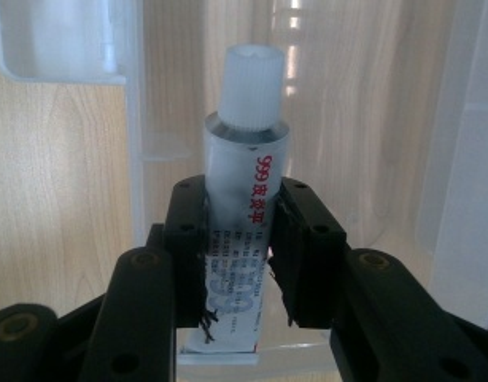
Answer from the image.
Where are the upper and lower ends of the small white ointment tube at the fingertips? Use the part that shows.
(250, 44) and (230, 357)
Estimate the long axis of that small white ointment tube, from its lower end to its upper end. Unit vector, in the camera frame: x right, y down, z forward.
x=0.06, y=-0.95, z=-0.30
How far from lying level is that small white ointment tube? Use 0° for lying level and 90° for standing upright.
2 degrees.
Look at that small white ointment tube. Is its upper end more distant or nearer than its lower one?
Nearer.
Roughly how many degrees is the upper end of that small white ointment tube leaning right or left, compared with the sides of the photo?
4 degrees right.
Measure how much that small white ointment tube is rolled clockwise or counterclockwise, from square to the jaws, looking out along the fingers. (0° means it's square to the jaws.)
1 degree clockwise.
